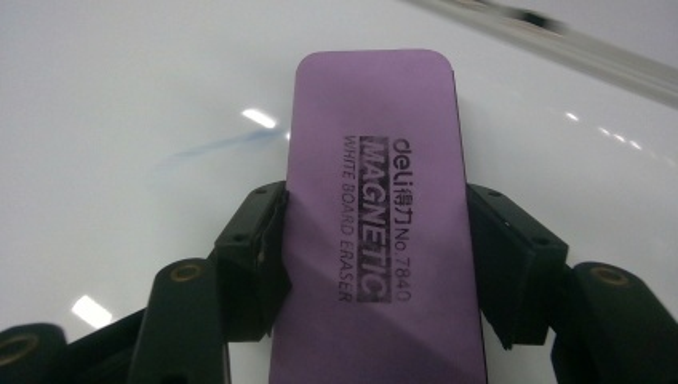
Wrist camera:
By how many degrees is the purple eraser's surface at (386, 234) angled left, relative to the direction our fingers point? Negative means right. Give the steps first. Normal (right, down, forward): (-0.08, -0.30, -0.95)
Fingers: (-0.01, -0.29, 0.96)
Result: 7
